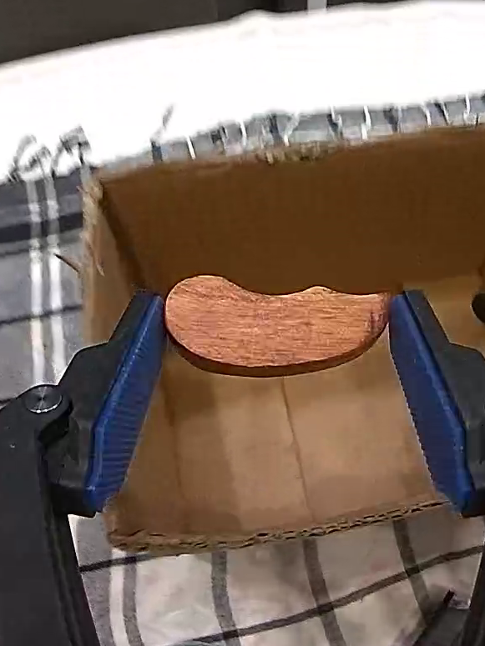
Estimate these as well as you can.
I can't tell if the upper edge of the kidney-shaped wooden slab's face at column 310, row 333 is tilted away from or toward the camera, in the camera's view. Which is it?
Away
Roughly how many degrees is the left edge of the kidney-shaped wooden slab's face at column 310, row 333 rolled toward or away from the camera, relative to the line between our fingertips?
Toward by 5°
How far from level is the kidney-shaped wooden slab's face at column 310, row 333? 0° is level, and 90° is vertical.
9°
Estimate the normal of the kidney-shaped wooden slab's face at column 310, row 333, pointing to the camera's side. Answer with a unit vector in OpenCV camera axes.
x=0.04, y=-0.30, z=-0.95
